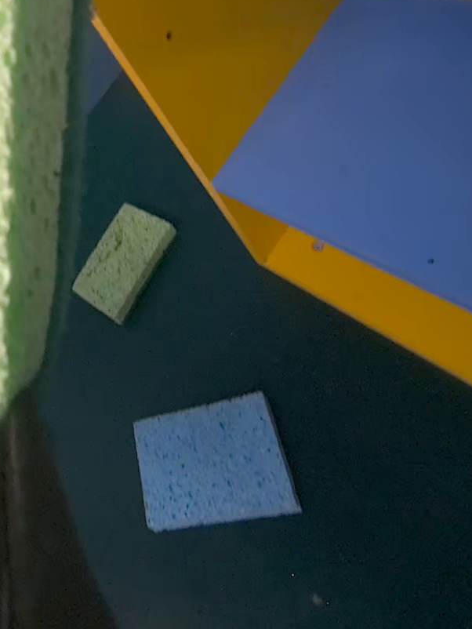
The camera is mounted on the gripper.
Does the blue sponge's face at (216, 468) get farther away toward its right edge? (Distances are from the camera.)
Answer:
No
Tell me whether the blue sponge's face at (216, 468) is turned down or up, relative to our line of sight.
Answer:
Up
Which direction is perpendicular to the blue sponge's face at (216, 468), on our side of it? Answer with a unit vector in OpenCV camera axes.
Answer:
x=-0.32, y=-0.37, z=-0.87
